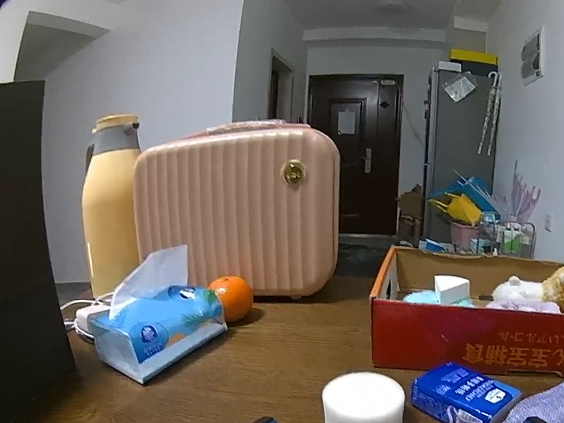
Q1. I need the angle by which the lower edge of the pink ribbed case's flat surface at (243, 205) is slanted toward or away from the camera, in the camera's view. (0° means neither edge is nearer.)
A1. 7 deg away

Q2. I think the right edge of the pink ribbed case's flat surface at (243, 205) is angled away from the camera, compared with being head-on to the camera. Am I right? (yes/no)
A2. no

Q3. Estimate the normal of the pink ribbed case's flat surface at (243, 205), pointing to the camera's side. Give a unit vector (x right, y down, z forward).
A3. x=-0.23, y=0.12, z=-0.96

